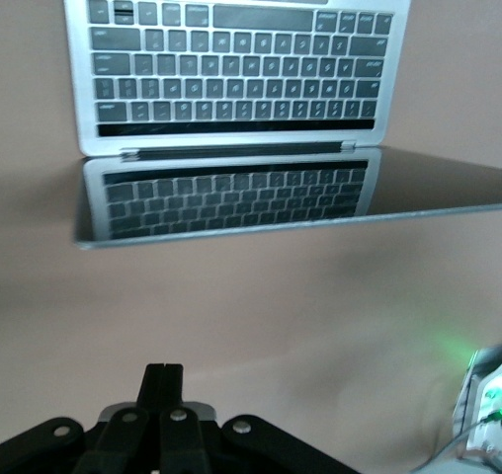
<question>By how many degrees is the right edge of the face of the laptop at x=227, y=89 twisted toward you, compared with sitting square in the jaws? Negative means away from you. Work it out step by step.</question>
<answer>Normal (right, down, forward): (0.37, 0.38, -0.85)
Line between the fingertips: (0.99, -0.02, 0.16)
Result: -13</answer>
